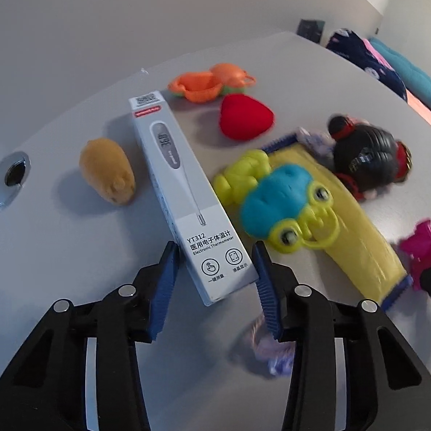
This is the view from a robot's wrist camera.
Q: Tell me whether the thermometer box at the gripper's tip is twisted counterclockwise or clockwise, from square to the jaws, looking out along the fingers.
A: counterclockwise
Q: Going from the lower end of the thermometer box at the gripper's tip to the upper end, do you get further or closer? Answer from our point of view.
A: further
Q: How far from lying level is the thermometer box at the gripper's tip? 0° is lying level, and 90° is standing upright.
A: 1 degree
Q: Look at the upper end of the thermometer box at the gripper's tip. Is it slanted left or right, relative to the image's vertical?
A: left
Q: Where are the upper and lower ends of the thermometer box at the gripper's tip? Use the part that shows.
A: [143, 93] and [233, 295]
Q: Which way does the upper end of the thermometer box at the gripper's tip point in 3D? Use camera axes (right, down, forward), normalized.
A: [-0.41, -0.84, 0.35]
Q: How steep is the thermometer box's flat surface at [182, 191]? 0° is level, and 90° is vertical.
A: 3 degrees
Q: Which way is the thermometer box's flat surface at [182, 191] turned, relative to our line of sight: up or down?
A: up
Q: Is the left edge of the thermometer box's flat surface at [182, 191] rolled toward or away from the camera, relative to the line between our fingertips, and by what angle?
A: 2 degrees toward the camera
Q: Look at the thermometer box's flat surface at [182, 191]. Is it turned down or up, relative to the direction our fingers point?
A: up
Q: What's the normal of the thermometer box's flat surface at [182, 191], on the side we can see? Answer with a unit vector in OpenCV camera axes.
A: [0.05, -0.41, -0.91]
